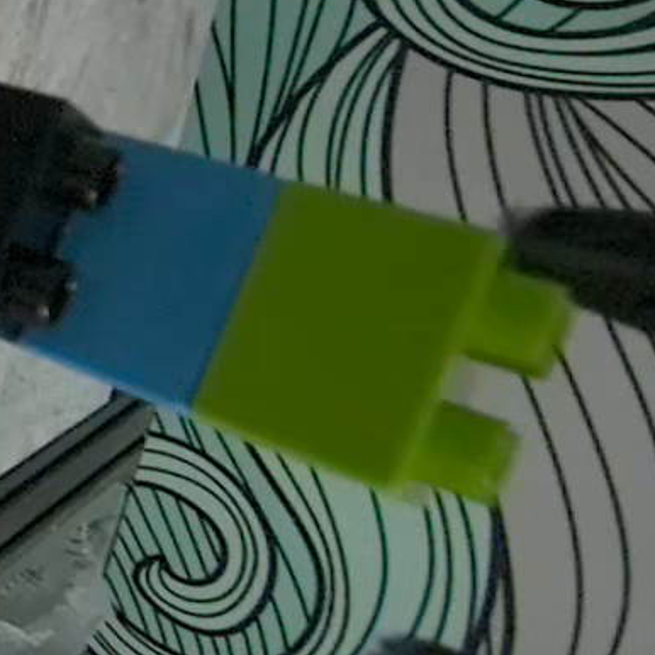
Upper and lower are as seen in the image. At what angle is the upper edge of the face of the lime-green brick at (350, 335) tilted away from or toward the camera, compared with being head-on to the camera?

Away from the camera by 8 degrees

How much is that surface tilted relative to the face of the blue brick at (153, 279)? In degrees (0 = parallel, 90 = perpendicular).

9 degrees

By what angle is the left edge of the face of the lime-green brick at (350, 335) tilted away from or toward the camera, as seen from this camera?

Away from the camera by 1 degree

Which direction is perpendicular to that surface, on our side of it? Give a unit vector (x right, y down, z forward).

[-0.02, -0.15, -0.99]

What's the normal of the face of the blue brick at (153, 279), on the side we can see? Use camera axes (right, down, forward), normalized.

[0.13, -0.11, -0.98]

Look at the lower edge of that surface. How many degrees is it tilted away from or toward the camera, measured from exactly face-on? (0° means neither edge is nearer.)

Toward the camera by 8 degrees

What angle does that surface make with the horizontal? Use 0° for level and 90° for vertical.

77 degrees

